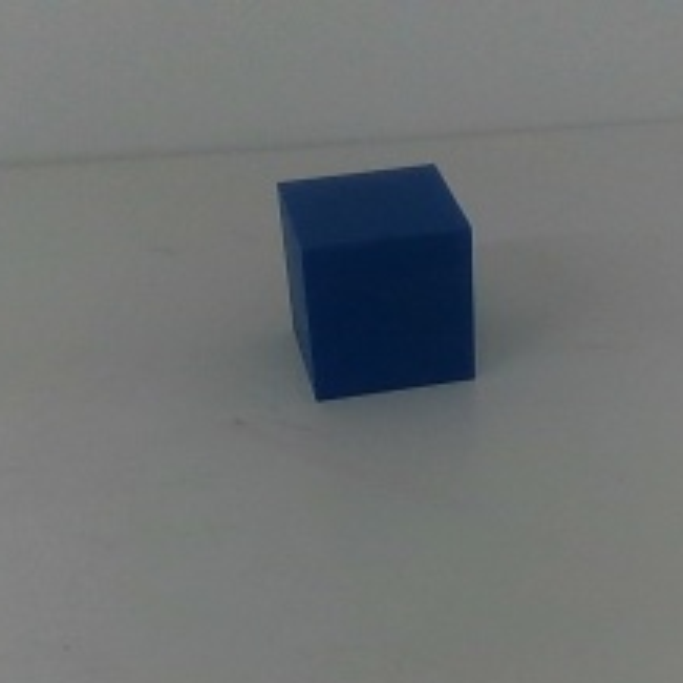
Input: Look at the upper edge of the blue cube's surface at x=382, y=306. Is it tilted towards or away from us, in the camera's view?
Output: Towards
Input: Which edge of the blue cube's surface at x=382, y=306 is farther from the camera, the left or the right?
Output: Right
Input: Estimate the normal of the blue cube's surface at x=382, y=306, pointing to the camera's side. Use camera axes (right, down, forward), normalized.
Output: [0.16, 0.51, -0.85]
